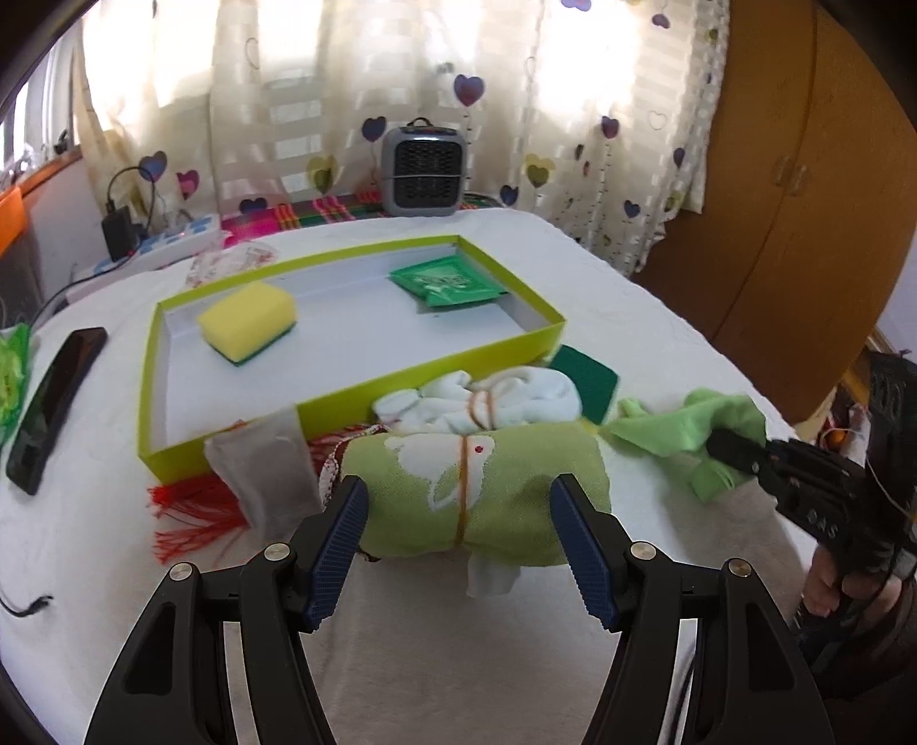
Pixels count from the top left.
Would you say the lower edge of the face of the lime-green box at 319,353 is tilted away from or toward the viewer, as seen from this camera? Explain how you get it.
Normal (right, down, forward): [0.15, -0.70, -0.70]
Result: Toward the viewer.
